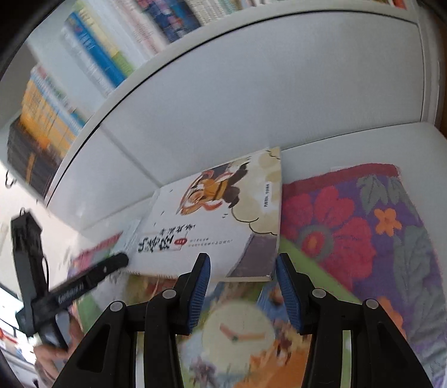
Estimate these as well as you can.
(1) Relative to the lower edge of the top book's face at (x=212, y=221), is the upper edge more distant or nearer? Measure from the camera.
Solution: More distant
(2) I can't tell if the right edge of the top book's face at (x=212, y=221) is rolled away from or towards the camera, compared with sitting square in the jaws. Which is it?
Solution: Towards
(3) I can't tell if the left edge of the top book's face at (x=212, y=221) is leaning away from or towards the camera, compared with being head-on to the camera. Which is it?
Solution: Away
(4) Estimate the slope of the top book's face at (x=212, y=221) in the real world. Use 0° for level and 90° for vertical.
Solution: 2°
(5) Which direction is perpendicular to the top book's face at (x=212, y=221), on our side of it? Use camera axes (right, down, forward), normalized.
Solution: x=-0.47, y=-0.68, z=-0.56
